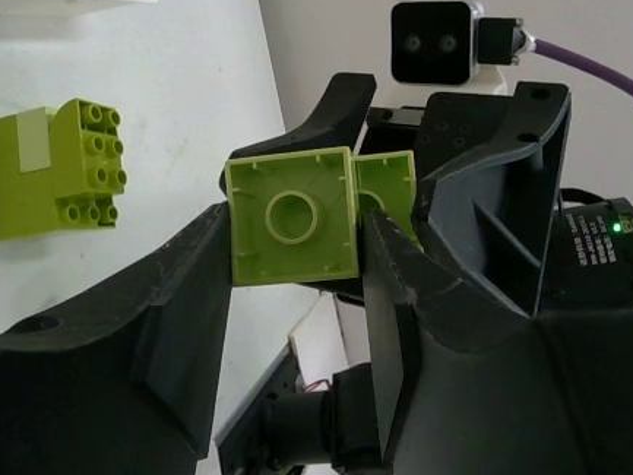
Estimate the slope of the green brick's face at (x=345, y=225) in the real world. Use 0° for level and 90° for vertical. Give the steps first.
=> Normal (right, down, forward): (-0.07, -0.05, -1.00)
Up: (0.94, -0.15, -0.29)
Result: 77°
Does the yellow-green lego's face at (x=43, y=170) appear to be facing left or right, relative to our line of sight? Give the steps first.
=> Normal (right, down, forward): (-0.29, 0.04, -0.96)
Result: Left
